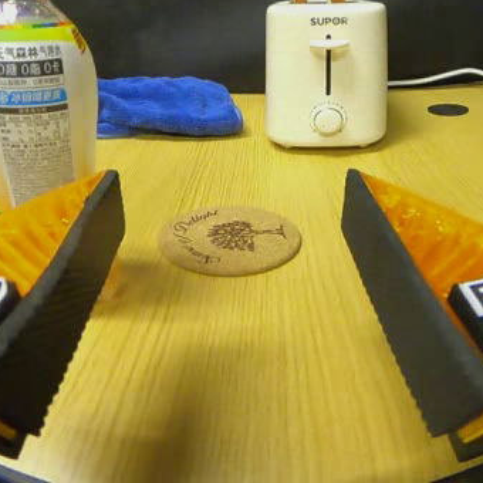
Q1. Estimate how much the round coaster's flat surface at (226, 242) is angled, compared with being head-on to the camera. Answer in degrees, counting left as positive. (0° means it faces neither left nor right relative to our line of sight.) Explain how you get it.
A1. Normal (right, down, forward): (-0.05, -0.80, -0.60)
Result: 5

